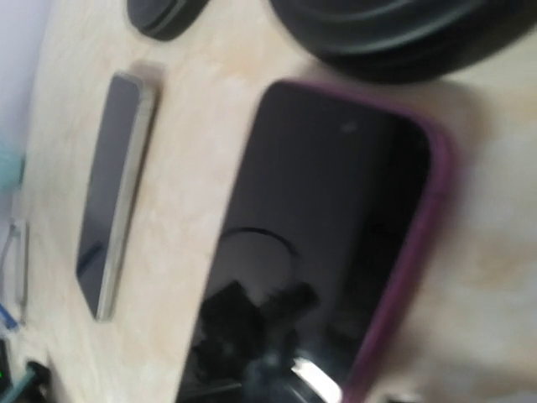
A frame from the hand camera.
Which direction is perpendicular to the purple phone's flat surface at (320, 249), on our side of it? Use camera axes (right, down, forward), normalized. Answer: (-0.78, -0.11, -0.62)
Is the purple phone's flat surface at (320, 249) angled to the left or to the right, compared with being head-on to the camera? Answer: left
